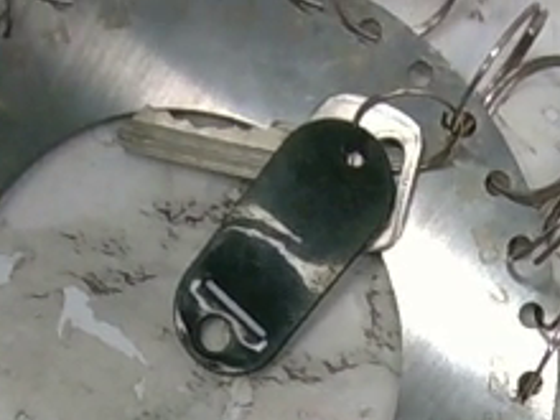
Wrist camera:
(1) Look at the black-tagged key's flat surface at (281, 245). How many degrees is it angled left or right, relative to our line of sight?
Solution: Left by 15°
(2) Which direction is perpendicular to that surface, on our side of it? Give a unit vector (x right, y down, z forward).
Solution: (-0.26, -0.20, -0.94)
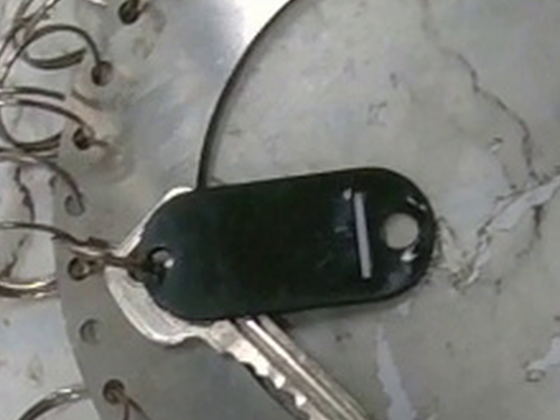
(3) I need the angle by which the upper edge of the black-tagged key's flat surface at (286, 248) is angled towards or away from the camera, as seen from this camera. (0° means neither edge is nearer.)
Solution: Away by 12°
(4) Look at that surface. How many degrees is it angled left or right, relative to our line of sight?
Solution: Left by 12°
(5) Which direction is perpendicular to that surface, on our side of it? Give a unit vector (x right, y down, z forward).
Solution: (-0.21, -0.24, -0.95)
